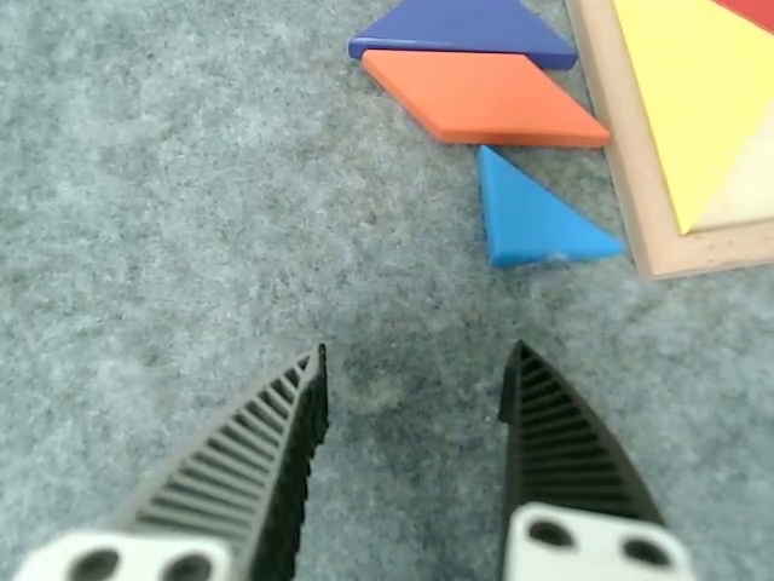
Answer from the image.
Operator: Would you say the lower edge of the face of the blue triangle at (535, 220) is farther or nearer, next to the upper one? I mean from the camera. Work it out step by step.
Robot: Normal (right, down, forward): (-0.06, -0.26, -0.96)
Result: Nearer.
